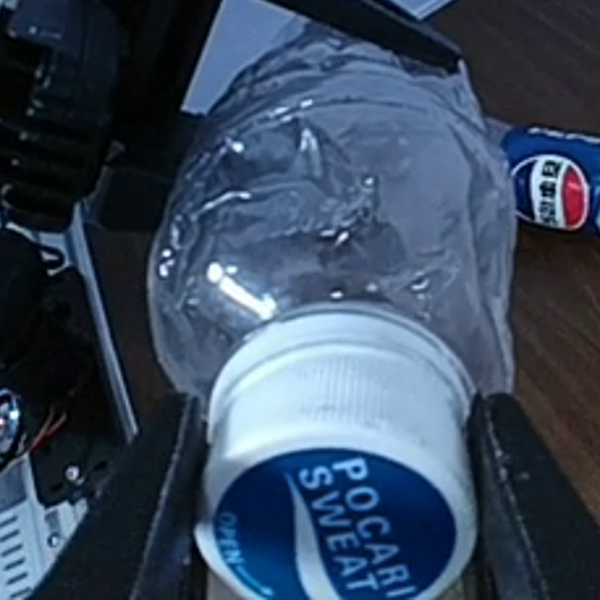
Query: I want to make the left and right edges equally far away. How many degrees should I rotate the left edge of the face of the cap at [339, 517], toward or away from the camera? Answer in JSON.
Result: {"turn": "toward", "degrees": 4}
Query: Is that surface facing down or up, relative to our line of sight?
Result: Down
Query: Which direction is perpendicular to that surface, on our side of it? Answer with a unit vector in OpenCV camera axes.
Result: [-0.09, 0.39, -0.92]
